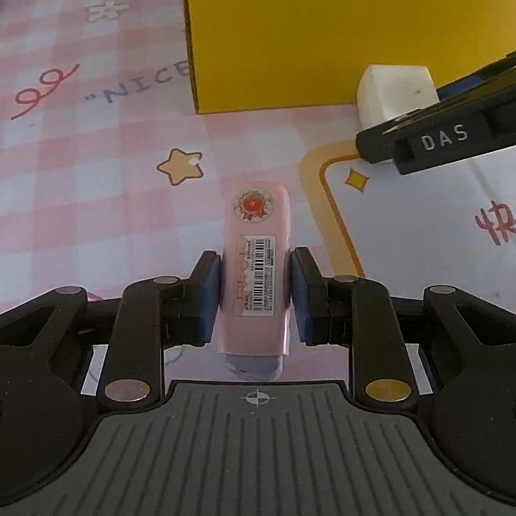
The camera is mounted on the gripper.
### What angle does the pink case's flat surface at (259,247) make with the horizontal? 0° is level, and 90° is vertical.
10 degrees

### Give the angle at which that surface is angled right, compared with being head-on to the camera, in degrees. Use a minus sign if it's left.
-2

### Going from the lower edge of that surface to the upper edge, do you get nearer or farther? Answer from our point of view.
Farther

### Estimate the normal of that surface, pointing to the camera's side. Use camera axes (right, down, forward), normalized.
x=-0.03, y=-0.30, z=-0.95

